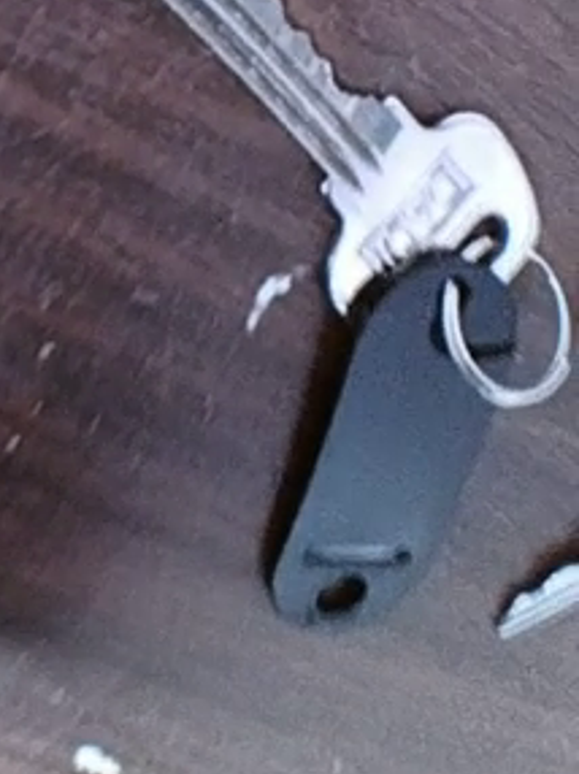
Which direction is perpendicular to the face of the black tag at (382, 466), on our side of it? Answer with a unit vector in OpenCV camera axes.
x=0.33, y=0.47, z=-0.82
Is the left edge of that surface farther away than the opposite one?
no
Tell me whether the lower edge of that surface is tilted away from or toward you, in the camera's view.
away
